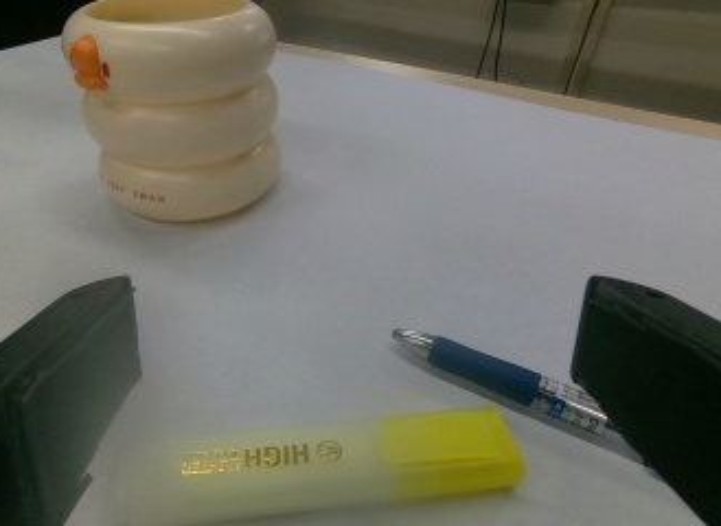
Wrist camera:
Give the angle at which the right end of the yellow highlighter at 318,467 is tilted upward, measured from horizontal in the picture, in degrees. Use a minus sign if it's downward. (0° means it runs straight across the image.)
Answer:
5
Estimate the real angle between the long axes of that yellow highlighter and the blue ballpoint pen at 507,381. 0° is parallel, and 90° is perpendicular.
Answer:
37°
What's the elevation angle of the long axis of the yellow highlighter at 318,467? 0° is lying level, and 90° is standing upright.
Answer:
0°
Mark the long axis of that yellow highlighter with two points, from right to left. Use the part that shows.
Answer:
520,448 and 114,485
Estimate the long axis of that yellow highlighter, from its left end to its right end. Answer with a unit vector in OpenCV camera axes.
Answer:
(0.98, -0.06, 0.18)
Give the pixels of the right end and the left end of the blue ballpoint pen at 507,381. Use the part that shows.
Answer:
648,442 and 393,331
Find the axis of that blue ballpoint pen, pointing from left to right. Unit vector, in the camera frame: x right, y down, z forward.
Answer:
(0.89, 0.34, -0.31)
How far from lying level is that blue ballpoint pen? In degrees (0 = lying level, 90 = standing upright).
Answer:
1°
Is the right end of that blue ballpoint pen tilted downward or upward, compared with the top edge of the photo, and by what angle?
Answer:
down by 24°
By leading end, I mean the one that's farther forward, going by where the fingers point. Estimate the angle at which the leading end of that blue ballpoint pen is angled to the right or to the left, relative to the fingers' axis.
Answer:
left by 60°
